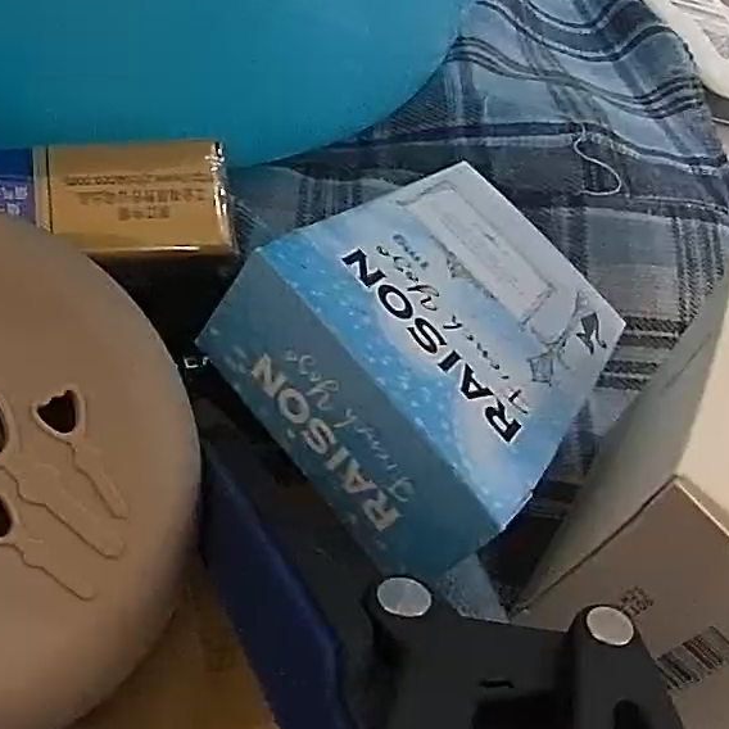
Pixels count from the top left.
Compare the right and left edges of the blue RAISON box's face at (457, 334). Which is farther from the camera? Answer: Right.
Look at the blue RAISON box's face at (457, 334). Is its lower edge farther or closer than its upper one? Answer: Closer.
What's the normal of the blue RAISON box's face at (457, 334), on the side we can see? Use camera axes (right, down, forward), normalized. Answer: [0.53, -0.61, -0.59]
